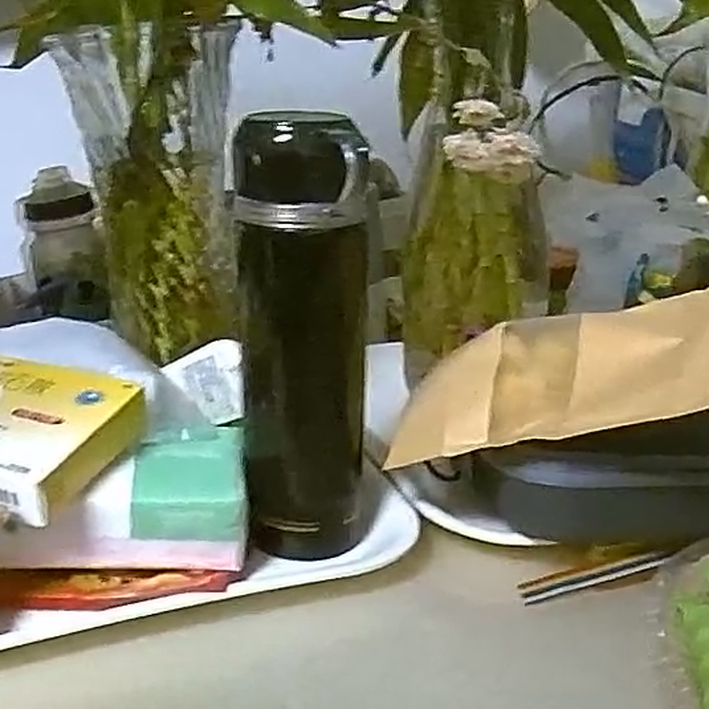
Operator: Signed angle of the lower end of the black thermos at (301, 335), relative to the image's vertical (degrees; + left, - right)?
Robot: -2
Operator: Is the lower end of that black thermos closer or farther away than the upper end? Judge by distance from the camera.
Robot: Farther away.
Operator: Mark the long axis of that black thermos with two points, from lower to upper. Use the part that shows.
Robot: (305, 562) and (290, 111)
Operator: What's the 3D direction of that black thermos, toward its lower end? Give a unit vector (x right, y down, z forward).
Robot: [-0.02, 0.94, 0.35]
